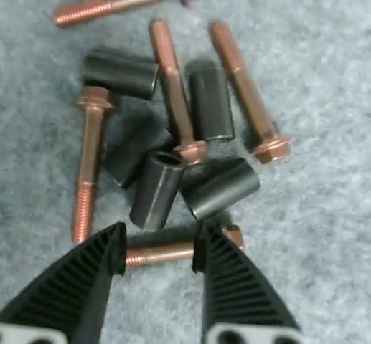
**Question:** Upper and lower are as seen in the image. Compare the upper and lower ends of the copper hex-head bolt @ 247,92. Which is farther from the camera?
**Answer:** upper

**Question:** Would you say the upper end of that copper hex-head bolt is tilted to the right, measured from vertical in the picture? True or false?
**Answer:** false

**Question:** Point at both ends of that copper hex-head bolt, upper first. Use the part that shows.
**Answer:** 216,21 and 277,159

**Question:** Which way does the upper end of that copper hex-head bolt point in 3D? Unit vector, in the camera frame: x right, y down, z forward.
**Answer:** [-0.36, -0.93, 0.13]

